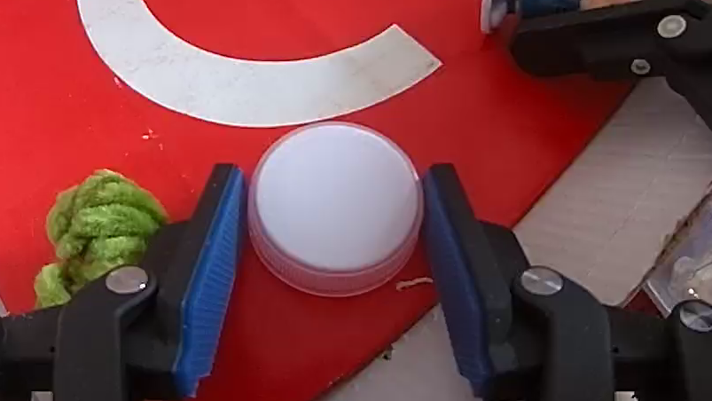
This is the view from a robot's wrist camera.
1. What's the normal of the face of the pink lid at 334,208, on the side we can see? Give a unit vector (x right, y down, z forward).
(0.08, -0.37, -0.92)
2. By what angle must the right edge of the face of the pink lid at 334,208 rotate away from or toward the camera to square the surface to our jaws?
Turn it 2 degrees toward the camera
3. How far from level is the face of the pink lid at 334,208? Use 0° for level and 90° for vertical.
6 degrees
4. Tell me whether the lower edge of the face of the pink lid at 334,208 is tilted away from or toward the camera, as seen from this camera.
Toward
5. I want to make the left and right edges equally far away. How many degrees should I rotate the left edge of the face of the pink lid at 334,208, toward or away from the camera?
Turn it 3 degrees away from the camera
